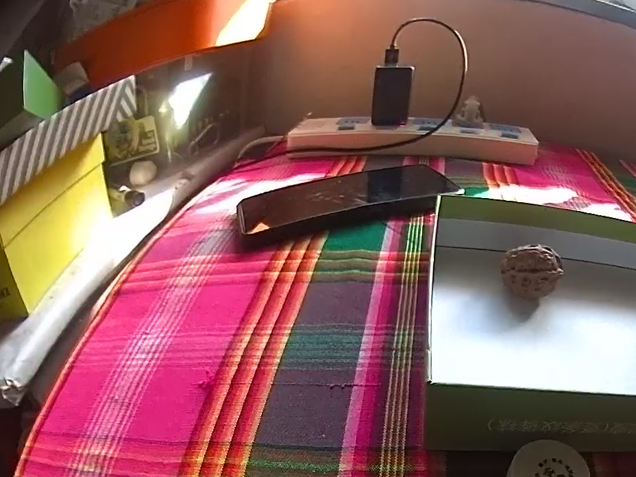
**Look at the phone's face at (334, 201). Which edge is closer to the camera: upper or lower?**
The lower edge.

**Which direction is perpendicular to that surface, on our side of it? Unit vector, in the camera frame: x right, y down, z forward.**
(-0.11, -0.88, -0.46)

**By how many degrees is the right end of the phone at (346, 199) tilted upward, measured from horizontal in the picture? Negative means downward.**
12

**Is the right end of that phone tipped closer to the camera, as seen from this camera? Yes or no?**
No.

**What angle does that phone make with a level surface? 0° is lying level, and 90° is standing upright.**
0°.

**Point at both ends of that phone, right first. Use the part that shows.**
(457, 182) and (237, 228)

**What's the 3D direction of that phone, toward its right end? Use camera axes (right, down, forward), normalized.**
(0.96, -0.22, 0.20)

